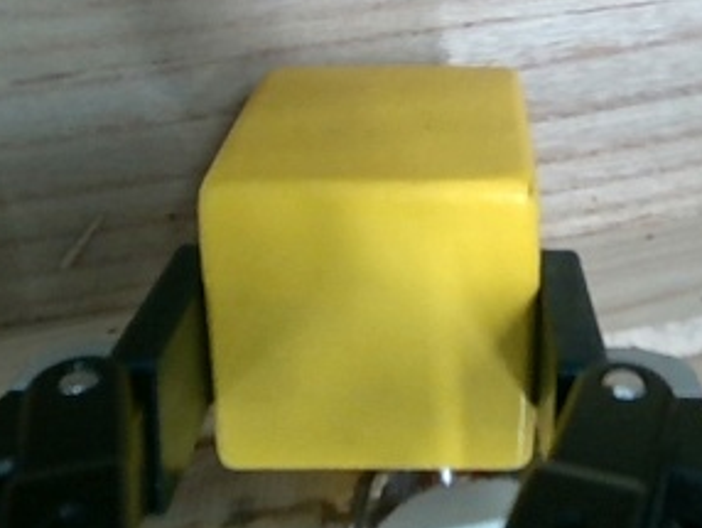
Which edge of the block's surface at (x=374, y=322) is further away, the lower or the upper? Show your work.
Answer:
Normal (right, down, forward): (-0.09, 0.45, -0.89)
Result: Lower.
